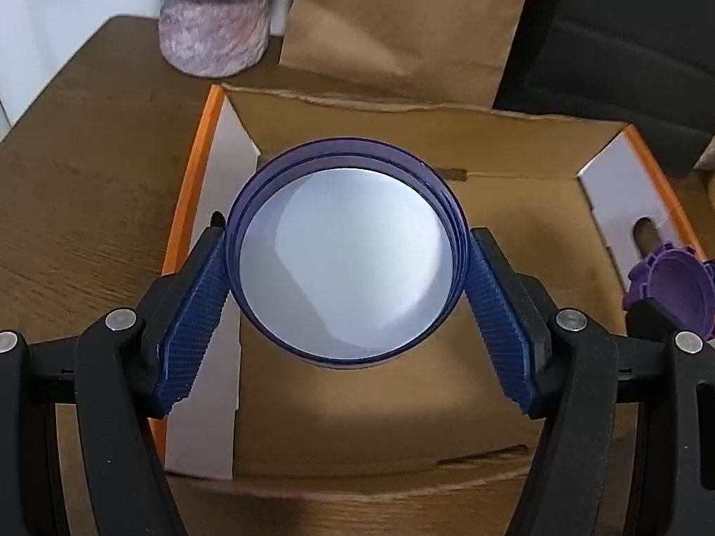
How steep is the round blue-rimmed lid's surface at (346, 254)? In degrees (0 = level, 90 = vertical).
18 degrees.
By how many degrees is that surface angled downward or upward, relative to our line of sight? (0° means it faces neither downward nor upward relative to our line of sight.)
14 degrees up.
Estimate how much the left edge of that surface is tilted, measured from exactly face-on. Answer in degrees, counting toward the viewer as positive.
1
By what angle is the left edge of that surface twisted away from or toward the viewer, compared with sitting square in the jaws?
0 degrees.
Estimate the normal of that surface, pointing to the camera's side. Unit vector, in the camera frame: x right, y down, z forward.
x=0.04, y=-0.20, z=-0.98
